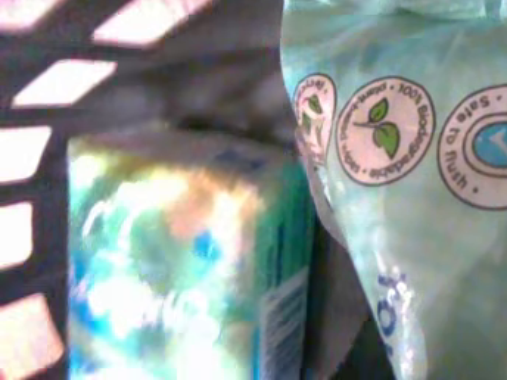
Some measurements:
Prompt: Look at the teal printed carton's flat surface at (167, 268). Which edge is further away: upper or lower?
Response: Lower.

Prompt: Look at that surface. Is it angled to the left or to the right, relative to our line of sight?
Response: Left.

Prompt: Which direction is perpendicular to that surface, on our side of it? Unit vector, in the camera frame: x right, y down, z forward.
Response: x=-0.63, y=0.19, z=-0.75

